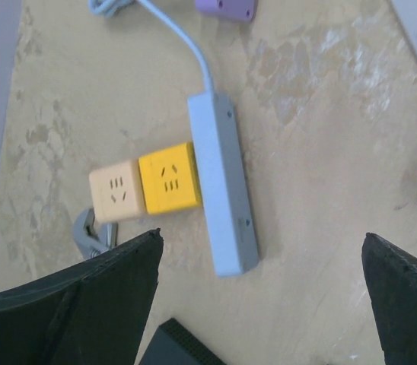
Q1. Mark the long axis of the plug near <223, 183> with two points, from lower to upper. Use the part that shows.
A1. <238, 274> and <207, 91>

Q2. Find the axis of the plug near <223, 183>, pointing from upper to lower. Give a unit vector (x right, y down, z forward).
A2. [0.16, 0.98, -0.09]

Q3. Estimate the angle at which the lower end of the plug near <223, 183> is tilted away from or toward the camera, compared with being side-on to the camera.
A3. 5° toward the camera.

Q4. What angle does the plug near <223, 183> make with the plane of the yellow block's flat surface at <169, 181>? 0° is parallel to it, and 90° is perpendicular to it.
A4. 1°.

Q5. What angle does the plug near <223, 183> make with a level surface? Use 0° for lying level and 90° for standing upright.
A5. 0°.

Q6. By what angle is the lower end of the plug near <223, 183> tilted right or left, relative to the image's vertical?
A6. 10° right.

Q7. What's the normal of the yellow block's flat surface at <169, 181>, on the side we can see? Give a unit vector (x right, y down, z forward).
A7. [-0.53, 0.03, -0.84]

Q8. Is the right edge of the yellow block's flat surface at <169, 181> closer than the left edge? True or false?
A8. True.

